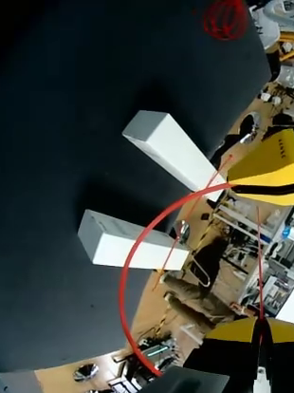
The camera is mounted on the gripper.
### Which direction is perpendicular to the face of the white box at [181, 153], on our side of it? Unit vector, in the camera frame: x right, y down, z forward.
x=0.52, y=0.37, z=-0.77

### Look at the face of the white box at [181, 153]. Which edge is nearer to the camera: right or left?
left

